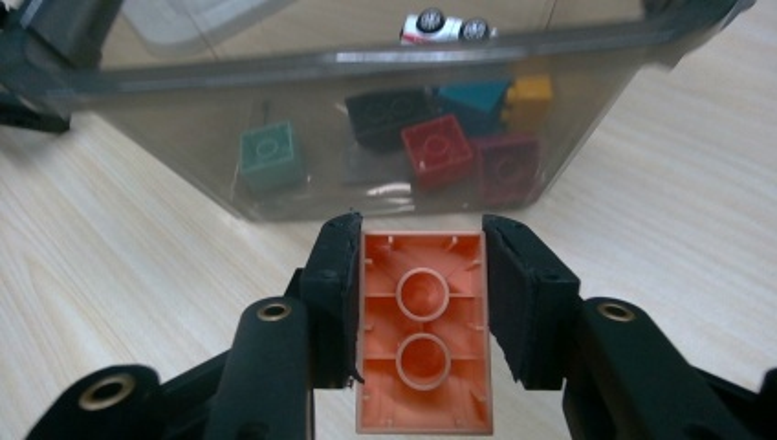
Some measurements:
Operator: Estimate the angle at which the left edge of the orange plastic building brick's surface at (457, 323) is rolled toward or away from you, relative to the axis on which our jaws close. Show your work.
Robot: Normal (right, down, forward): [-0.02, -0.29, -0.96]
Line between the fingertips: [1.00, 0.01, 0.01]
Result: Away by 2°.
